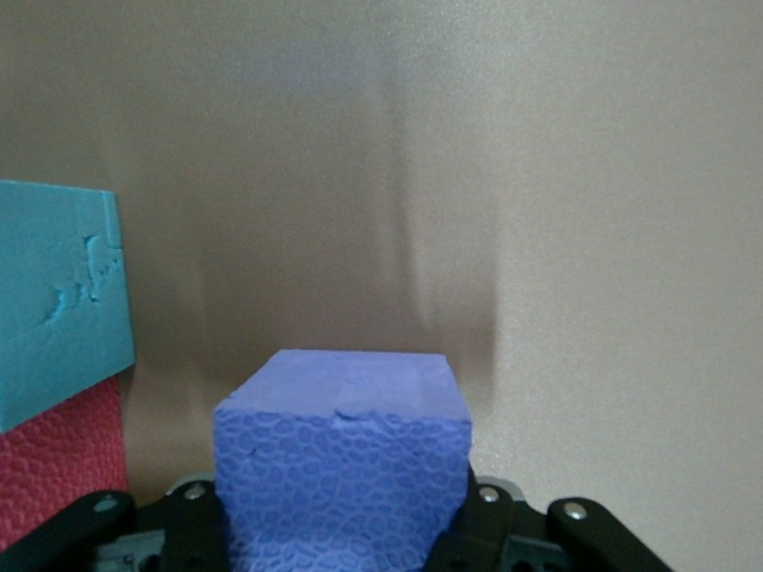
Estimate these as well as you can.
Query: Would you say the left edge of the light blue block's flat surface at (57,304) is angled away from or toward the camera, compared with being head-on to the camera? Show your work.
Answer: Normal (right, down, forward): (1.00, -0.05, -0.03)
Result: toward the camera
